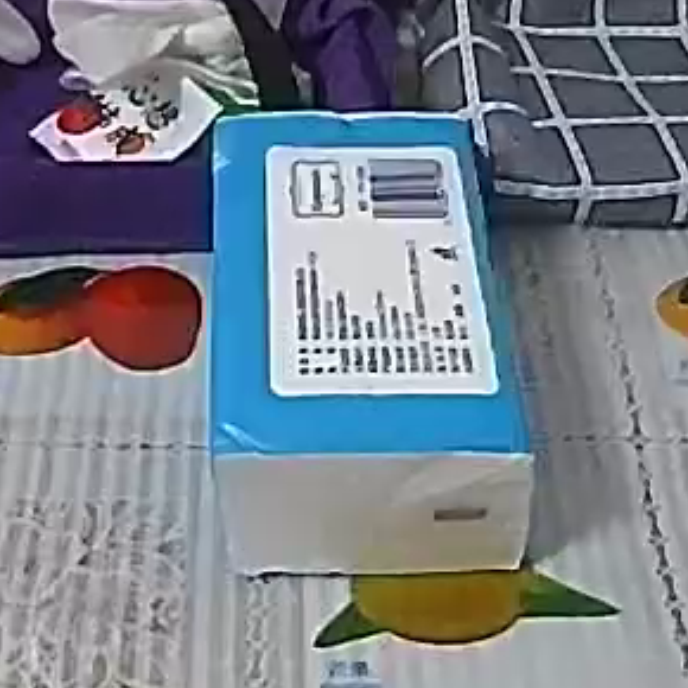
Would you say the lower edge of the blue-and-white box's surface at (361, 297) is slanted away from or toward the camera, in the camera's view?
Toward.
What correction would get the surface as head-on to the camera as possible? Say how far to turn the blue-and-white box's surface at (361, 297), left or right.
Turn it 3 degrees left.
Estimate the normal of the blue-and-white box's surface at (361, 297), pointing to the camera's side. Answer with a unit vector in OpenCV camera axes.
(0.03, -0.71, -0.70)
